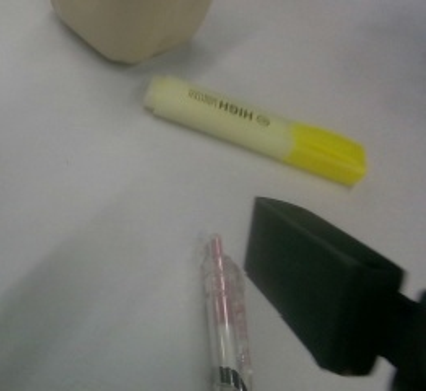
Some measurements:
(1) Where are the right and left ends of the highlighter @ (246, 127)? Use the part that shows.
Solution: (368, 169) and (145, 92)
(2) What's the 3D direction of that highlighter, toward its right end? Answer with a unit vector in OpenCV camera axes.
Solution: (0.90, 0.34, 0.26)
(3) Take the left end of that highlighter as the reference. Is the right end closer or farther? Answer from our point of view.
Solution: Farther.
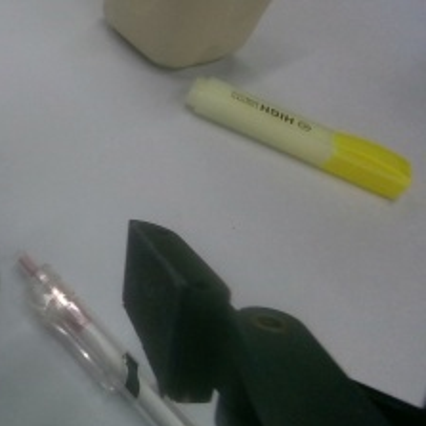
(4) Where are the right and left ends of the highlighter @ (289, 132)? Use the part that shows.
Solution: (410, 183) and (191, 90)
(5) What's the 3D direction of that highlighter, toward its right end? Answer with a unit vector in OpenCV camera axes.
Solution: (0.87, 0.46, 0.17)
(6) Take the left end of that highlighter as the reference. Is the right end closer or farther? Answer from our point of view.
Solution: Farther.
